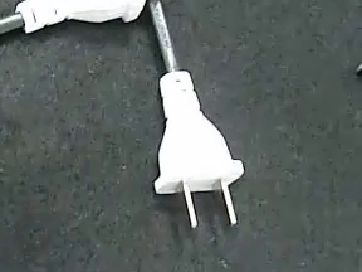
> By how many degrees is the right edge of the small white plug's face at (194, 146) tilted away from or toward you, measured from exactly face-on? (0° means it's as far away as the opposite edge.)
7° away from me
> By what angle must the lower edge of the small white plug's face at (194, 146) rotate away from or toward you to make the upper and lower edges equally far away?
turn it 27° away from me
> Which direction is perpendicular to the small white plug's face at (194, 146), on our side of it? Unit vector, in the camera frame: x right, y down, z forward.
x=0.09, y=-0.47, z=-0.88
